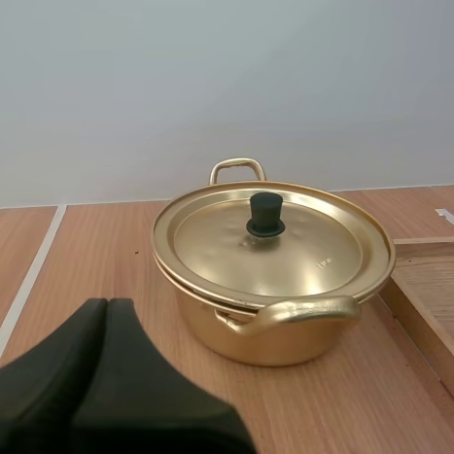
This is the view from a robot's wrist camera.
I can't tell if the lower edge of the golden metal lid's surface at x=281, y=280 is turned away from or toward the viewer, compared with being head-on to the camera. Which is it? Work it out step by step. Normal (right, down, forward): x=0.03, y=-0.86, z=-0.51
Result: toward
